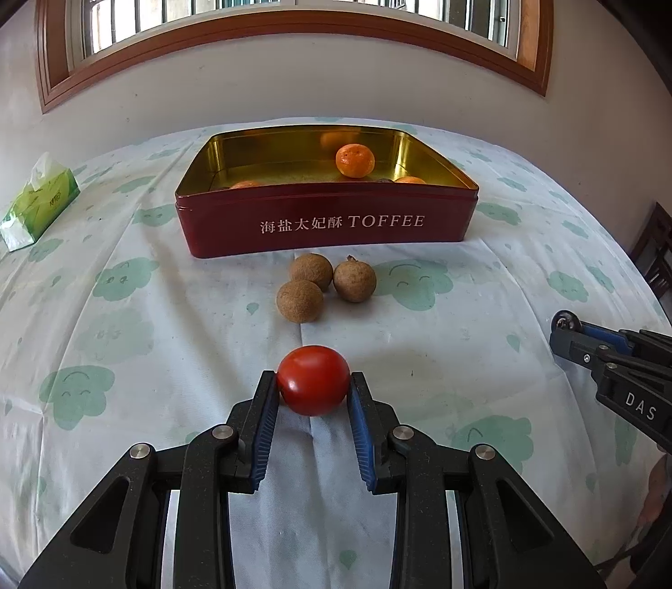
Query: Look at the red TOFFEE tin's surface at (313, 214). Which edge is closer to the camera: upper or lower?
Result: the upper edge
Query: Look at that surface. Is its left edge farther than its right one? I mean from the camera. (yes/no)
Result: no
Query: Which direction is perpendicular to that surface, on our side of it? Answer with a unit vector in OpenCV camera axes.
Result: (0.19, 0.70, -0.69)
